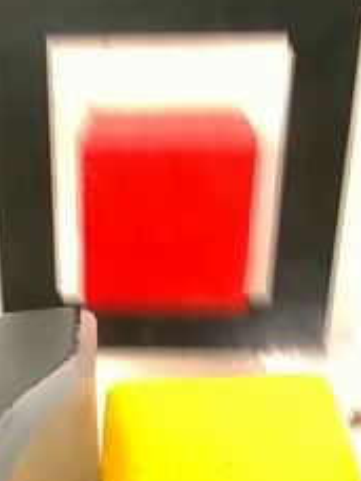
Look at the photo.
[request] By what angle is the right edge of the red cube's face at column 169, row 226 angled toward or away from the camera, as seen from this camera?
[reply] 0 degrees
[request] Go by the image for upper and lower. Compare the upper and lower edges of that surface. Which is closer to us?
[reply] upper
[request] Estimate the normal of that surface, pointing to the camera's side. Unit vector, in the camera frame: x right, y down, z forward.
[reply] [0.01, 0.32, -0.95]
